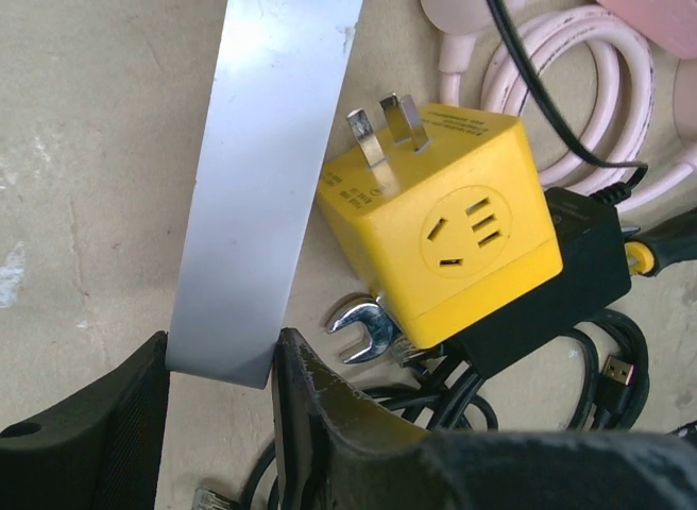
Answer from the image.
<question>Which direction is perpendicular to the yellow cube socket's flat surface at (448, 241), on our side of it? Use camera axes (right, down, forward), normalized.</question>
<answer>[0.32, 0.37, -0.87]</answer>
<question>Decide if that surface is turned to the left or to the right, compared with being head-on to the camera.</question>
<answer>right</answer>
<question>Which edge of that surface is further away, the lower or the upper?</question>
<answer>lower</answer>
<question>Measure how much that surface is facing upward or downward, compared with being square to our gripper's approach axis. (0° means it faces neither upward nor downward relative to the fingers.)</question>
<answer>up by 26 deg</answer>
